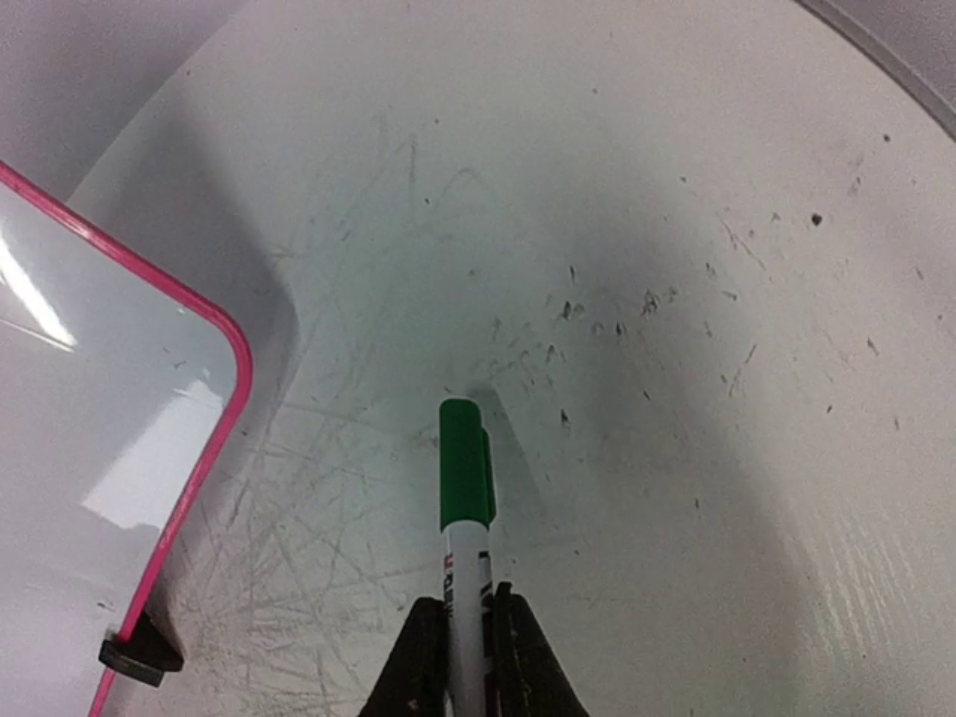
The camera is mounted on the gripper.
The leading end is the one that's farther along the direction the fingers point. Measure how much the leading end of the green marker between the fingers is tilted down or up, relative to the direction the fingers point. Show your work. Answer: Ends: upper (464, 398); lower (473, 716)
Axis, lower to upper (right, down, forward): (-0.04, -0.50, 0.86)
Fingers: (-0.02, -0.44, 0.90)
Result: 4° up
